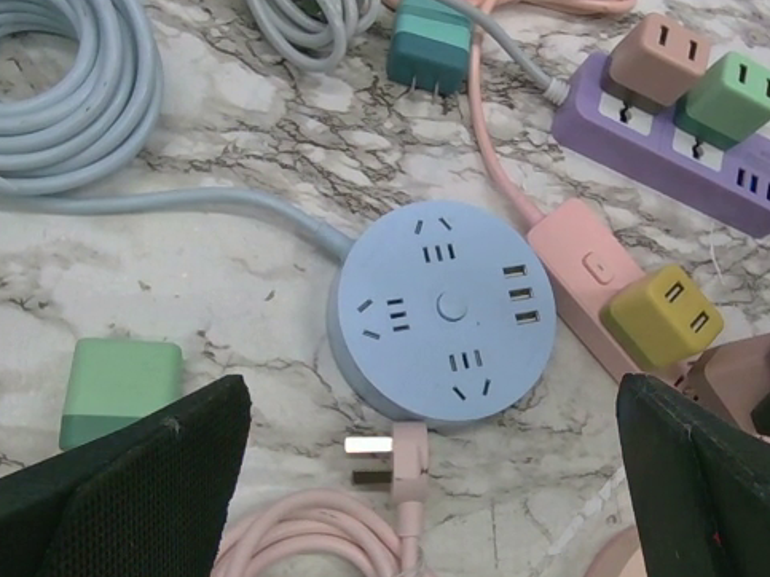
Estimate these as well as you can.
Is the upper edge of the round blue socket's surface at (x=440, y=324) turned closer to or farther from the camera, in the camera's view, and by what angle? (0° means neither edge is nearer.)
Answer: 15 degrees farther
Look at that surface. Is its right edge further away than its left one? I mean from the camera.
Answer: Yes
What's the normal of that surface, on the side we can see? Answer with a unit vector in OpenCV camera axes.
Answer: (0.21, -0.29, -0.93)
